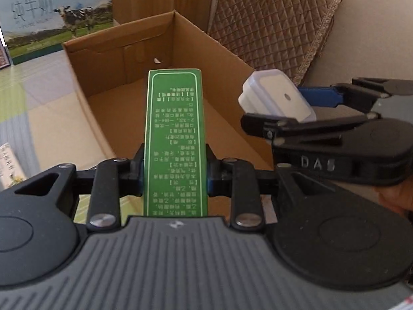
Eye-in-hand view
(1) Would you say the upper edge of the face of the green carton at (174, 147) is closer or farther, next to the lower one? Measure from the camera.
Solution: Farther
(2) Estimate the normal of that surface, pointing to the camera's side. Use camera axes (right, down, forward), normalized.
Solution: (0.09, -0.26, -0.96)
